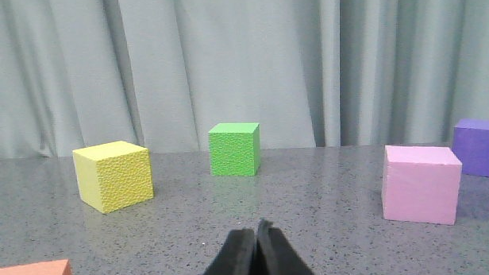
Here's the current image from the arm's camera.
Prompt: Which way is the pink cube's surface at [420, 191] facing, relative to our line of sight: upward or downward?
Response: down

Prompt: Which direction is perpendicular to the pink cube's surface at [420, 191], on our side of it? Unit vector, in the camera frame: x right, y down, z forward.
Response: x=-0.30, y=0.23, z=-0.93

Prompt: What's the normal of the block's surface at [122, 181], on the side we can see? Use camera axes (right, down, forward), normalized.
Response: x=0.67, y=0.14, z=-0.73

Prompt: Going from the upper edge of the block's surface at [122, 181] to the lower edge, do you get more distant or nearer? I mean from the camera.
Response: more distant

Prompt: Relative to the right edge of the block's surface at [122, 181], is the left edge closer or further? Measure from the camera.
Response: closer

